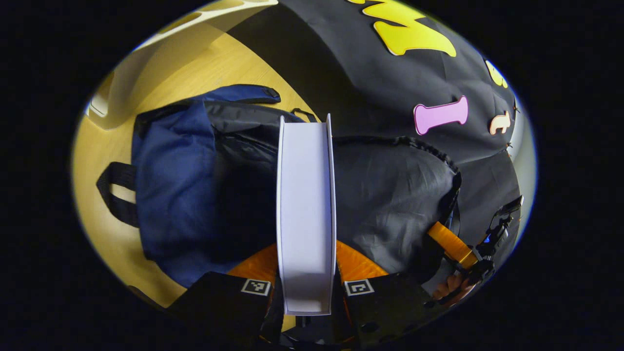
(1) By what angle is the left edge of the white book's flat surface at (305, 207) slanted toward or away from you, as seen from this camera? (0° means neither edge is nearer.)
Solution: 2° away
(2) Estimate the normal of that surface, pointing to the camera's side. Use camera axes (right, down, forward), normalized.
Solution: [0.00, -0.26, -0.97]
